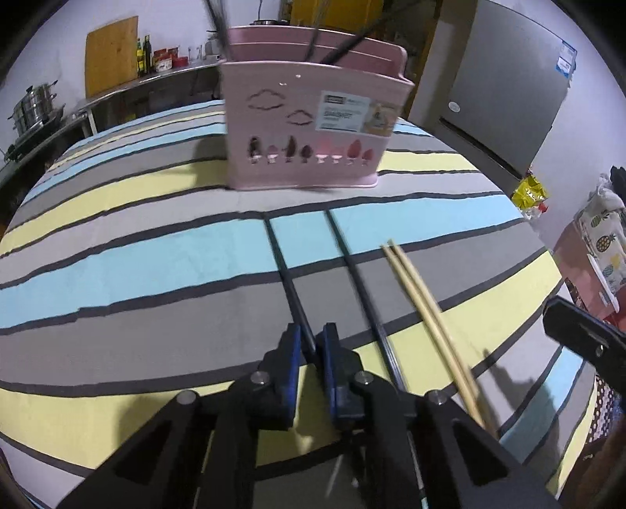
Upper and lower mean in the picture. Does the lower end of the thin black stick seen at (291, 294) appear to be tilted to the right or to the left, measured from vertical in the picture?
to the right

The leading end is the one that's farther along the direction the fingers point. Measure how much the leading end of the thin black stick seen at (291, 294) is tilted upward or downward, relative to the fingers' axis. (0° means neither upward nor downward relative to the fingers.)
upward by 42°

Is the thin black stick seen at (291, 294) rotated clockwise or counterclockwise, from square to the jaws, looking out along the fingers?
counterclockwise

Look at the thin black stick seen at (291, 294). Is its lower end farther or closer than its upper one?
closer

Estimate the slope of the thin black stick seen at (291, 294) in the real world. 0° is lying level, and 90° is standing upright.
0°

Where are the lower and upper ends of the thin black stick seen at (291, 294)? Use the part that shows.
(320, 373) and (264, 213)

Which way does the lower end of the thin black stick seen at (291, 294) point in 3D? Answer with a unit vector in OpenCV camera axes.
[0.34, 0.77, -0.54]

